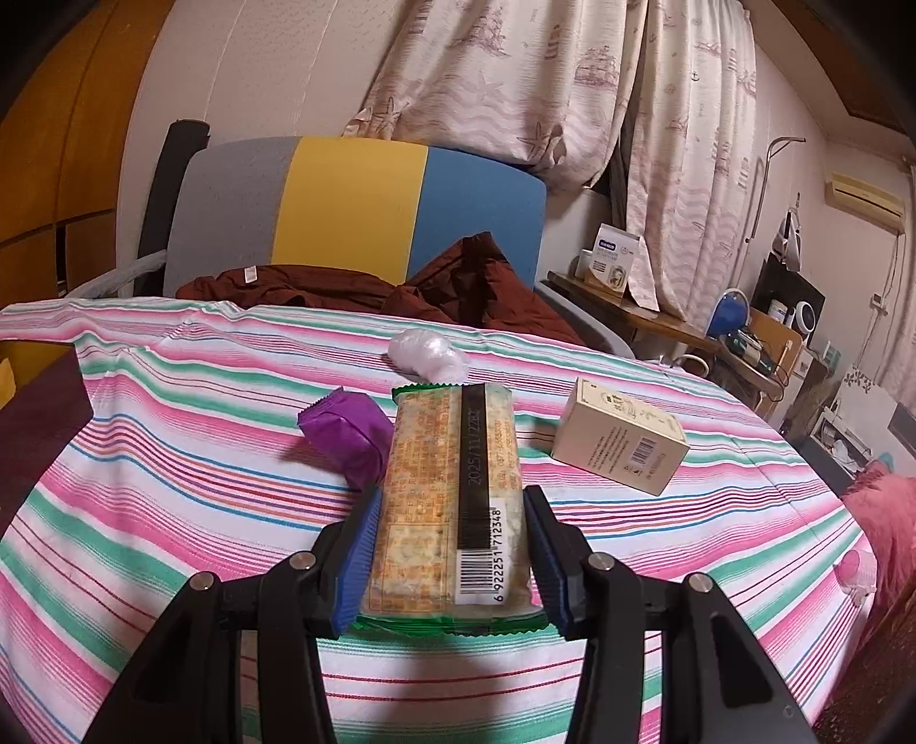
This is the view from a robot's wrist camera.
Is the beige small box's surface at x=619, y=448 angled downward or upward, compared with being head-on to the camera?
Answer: Down.
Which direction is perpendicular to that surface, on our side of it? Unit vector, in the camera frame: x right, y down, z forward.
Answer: [-0.31, 0.29, -0.91]
